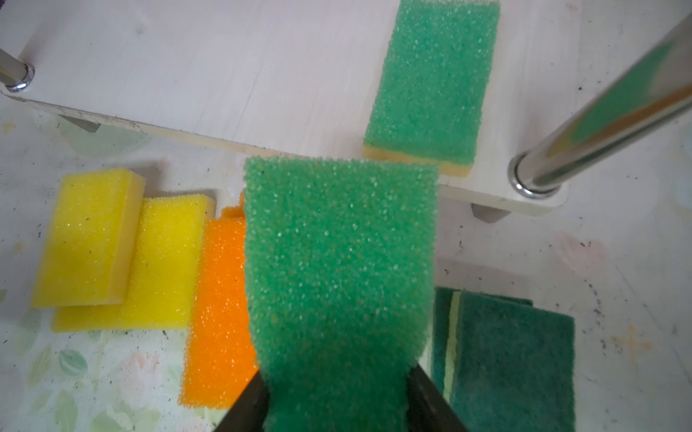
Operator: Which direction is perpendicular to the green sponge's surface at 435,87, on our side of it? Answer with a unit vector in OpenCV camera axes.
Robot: x=-0.11, y=-0.26, z=-0.96
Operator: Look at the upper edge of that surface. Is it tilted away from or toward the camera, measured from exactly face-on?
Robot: Away from the camera.
